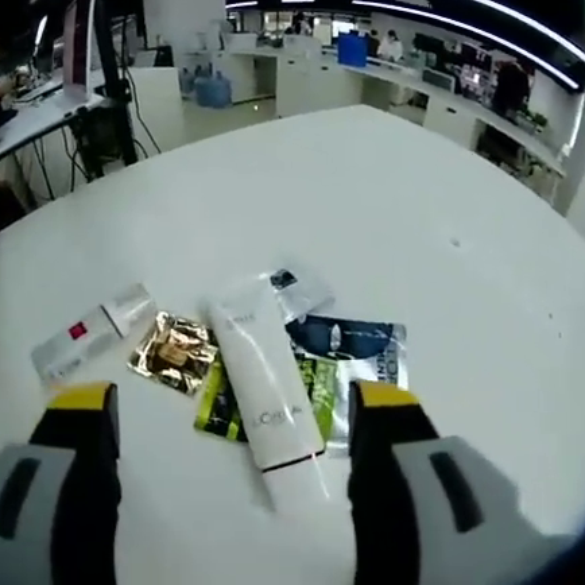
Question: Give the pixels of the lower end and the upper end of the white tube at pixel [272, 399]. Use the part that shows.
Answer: [300, 510] and [243, 285]

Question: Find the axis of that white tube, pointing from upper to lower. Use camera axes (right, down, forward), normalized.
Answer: [0.30, 0.77, -0.56]

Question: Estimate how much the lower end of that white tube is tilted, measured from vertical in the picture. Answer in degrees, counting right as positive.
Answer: 14

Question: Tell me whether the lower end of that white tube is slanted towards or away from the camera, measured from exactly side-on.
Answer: towards

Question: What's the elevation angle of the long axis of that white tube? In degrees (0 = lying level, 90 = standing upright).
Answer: 0 degrees

